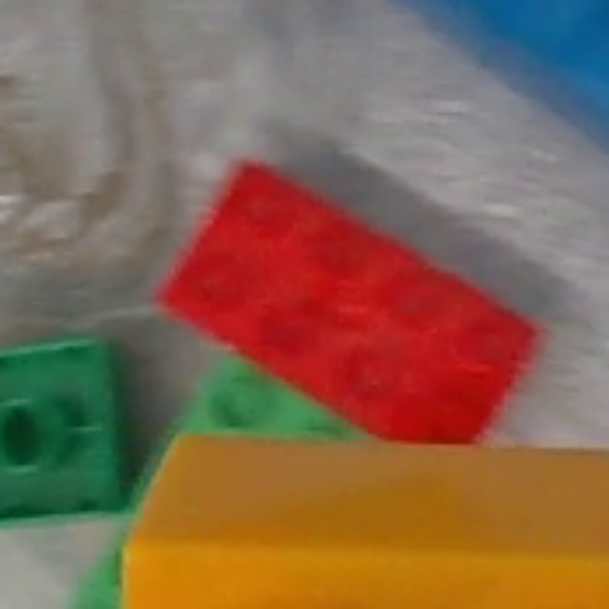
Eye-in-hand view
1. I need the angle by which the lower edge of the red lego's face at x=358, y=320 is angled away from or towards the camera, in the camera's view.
7 deg towards.
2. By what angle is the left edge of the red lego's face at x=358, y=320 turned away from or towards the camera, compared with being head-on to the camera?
4 deg away.
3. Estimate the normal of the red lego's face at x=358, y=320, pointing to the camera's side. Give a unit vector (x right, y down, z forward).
x=-0.11, y=-0.13, z=-0.99
